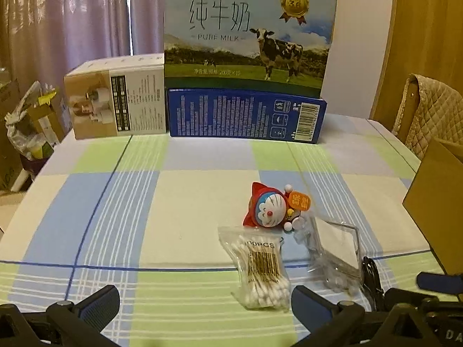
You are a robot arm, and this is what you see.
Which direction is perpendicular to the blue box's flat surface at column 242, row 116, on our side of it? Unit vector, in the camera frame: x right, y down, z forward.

x=0.08, y=0.55, z=-0.83

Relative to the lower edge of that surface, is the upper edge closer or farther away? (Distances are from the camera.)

Closer

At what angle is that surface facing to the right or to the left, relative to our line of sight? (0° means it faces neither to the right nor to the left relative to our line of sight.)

8° to the right

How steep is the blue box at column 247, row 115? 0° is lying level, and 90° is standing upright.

0°

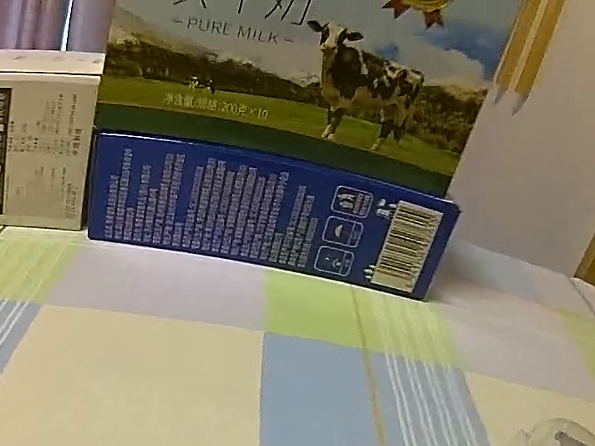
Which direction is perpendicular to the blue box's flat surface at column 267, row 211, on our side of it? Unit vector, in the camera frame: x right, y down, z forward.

x=0.05, y=0.34, z=-0.94

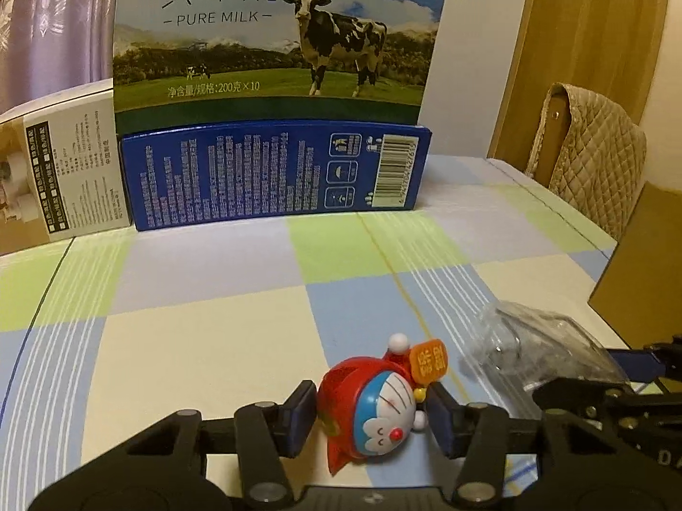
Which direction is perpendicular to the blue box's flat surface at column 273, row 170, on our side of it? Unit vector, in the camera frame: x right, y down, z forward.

x=0.28, y=0.54, z=-0.79

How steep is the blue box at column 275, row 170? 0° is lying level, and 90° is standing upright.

1°

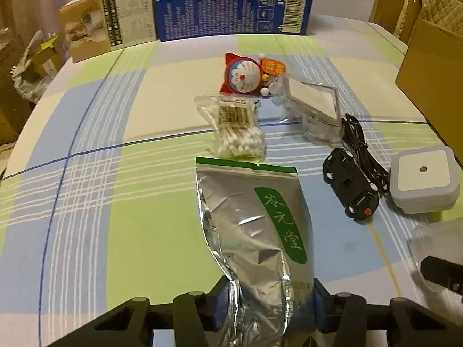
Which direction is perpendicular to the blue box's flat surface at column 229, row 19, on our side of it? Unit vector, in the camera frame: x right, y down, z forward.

x=0.10, y=0.75, z=-0.65

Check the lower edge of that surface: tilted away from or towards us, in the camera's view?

Away from us

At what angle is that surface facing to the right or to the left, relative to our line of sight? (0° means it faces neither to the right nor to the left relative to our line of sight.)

4° to the right

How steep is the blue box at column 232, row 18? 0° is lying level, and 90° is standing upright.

1°

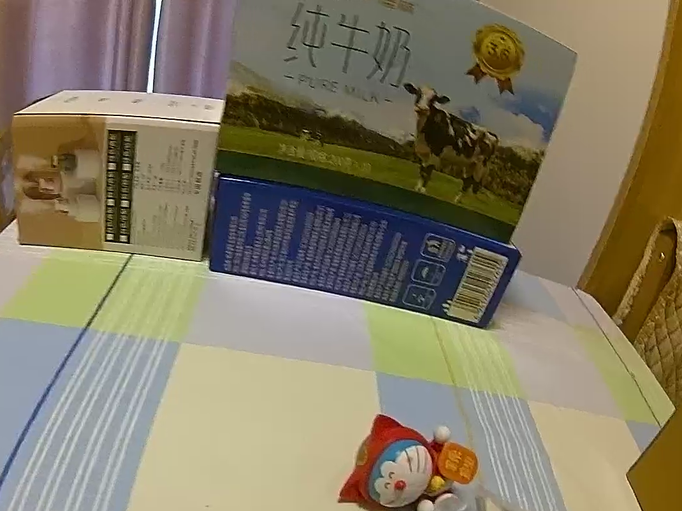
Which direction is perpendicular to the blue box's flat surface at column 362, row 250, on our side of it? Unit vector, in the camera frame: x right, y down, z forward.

x=0.09, y=0.43, z=-0.90

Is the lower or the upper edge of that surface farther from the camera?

The lower edge

